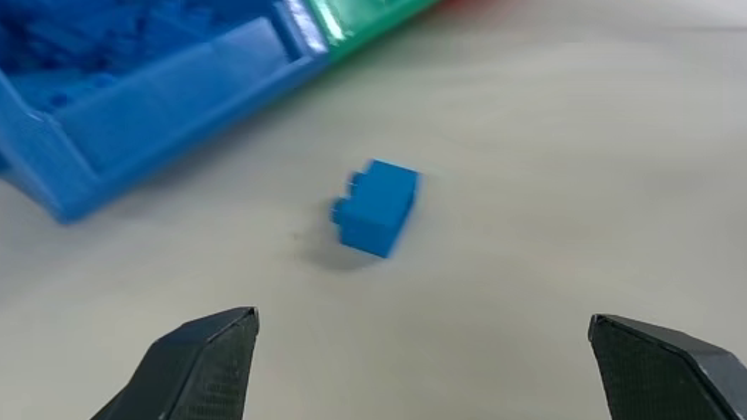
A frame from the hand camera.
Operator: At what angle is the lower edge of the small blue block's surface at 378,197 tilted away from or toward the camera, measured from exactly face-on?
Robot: Toward by 49°.
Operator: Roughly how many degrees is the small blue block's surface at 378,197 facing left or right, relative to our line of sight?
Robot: Right by 3°.
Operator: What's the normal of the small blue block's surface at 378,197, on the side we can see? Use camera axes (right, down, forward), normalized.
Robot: [0.03, -0.74, -0.67]
